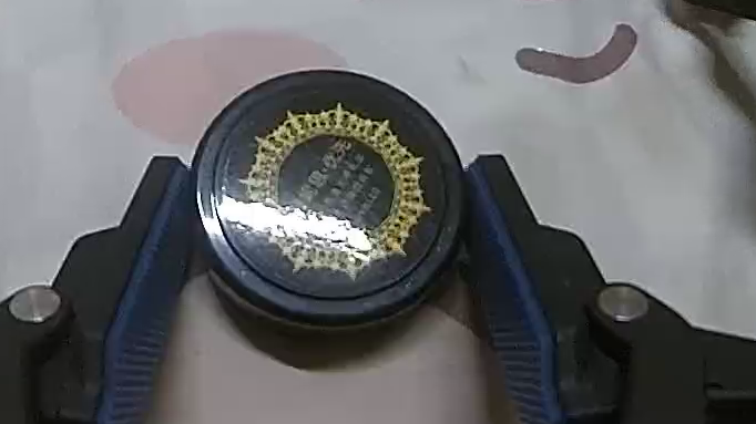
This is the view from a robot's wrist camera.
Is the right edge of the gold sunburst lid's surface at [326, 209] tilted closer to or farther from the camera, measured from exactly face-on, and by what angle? Farther by 4°
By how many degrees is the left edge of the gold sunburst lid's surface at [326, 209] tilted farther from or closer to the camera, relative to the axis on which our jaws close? Closer by 3°
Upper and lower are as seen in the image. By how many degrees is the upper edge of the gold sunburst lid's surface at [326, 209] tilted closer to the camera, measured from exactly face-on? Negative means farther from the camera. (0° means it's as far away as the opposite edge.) -18
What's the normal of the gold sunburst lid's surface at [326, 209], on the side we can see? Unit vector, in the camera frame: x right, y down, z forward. (0.13, -0.31, -0.94)
